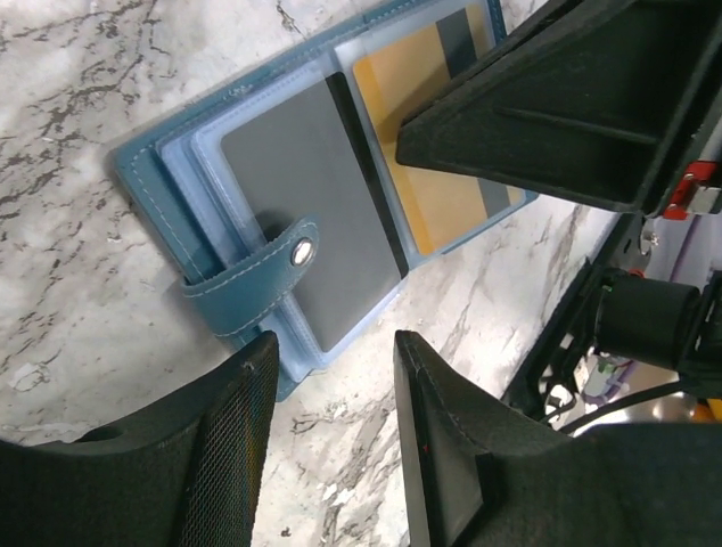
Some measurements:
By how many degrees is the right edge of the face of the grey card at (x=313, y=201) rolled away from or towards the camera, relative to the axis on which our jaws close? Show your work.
Normal (right, down, forward): [0.66, 0.19, -0.73]
Line between the fingertips: [1.00, 0.00, 0.01]
Result: Away by 40 degrees
